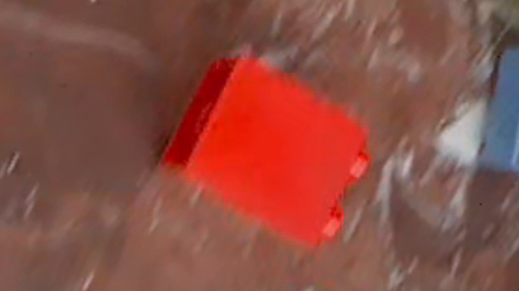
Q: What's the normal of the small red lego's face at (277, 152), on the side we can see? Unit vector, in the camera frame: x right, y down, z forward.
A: x=0.29, y=0.00, z=-0.96
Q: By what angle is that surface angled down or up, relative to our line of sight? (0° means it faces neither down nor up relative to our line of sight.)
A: 0°.
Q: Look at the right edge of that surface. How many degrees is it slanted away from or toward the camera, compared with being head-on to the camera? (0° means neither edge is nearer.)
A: 17° away from the camera.
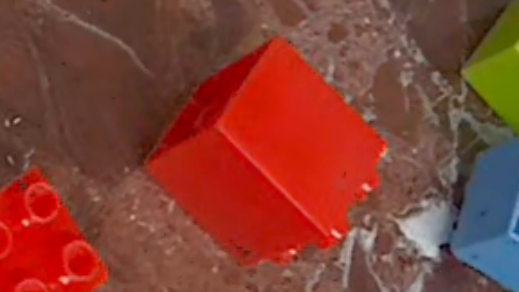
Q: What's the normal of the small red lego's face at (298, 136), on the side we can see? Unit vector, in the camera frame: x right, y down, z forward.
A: x=0.61, y=-0.29, z=-0.73
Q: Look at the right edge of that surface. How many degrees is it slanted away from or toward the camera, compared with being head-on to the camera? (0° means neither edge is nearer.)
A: 42° away from the camera.
